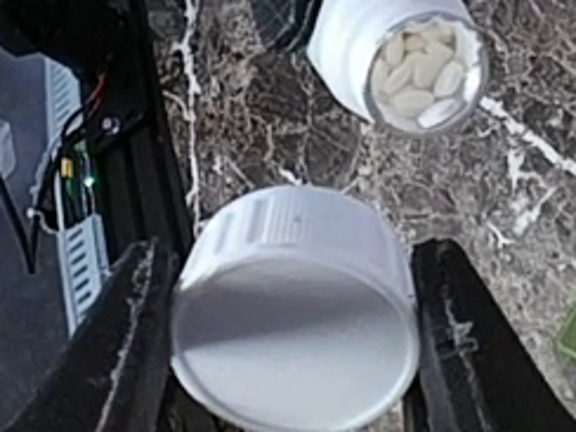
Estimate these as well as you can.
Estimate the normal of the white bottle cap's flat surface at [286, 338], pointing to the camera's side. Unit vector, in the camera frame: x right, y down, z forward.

(-0.12, 0.54, -0.83)

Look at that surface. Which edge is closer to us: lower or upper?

The upper edge.

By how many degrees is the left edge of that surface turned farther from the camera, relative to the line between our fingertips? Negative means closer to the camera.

6

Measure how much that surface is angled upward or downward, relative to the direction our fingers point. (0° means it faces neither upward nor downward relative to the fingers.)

17 degrees upward.

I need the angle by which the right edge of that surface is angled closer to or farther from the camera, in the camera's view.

9 degrees closer to the camera.

